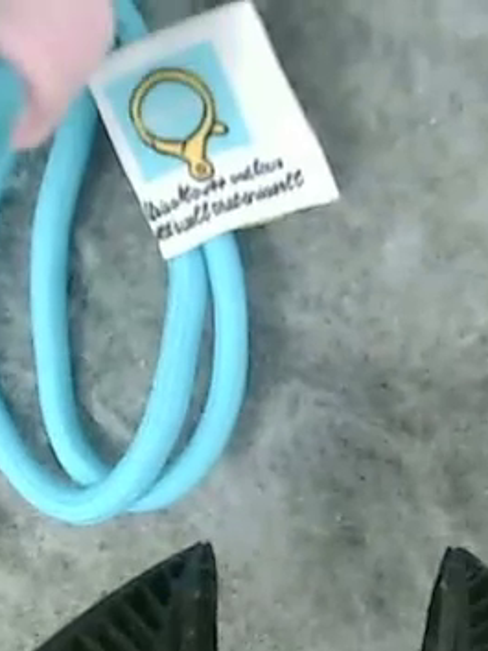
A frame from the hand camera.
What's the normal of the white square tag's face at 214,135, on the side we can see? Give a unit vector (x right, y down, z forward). x=-0.02, y=0.02, z=-1.00
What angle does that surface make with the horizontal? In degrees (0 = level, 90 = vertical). 4 deg
